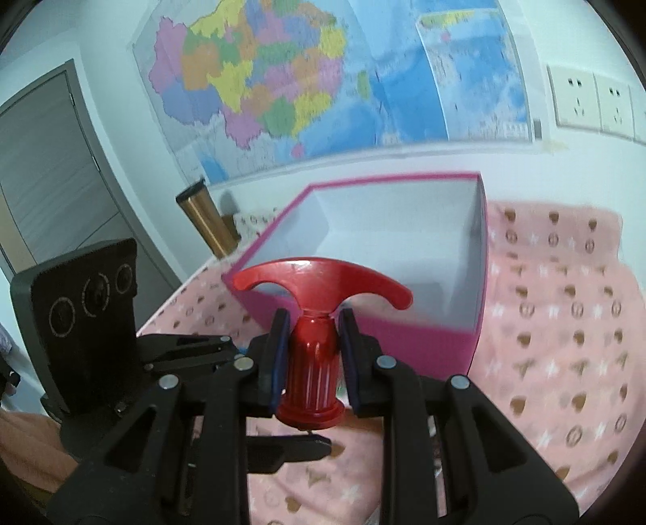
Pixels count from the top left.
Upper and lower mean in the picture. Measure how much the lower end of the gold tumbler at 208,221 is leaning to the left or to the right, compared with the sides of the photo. to the right by 31 degrees
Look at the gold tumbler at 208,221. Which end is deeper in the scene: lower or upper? the lower end
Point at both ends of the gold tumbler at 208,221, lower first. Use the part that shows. 229,254 and 188,187
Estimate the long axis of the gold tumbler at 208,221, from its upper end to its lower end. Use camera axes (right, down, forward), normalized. (0.30, 0.73, 0.61)
